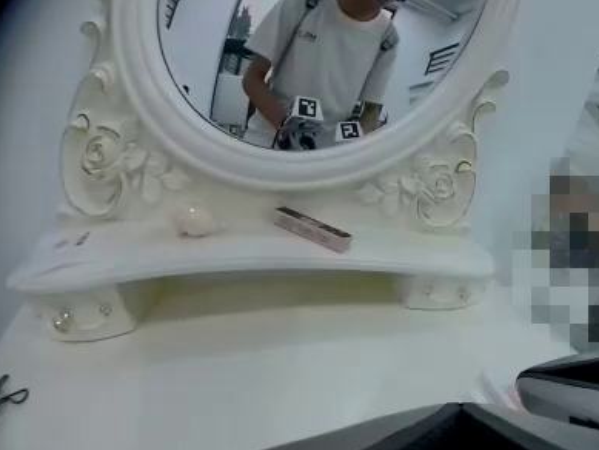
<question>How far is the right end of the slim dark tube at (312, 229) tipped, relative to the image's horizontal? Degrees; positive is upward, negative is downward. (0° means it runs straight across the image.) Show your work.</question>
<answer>Ends: right (350, 246); left (273, 212)
Result: -24</answer>
